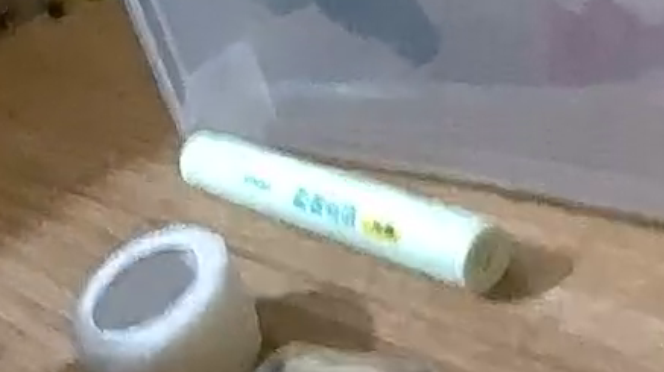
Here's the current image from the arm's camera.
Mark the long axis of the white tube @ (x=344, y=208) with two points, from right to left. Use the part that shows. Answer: (x=508, y=267) and (x=181, y=151)
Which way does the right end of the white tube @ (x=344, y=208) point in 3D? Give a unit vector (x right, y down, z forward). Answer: x=0.66, y=0.23, z=-0.72
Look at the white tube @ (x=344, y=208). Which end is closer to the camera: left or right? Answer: right
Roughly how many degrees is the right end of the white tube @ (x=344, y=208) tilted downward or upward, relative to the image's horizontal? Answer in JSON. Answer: {"direction": "down", "degrees": 20}
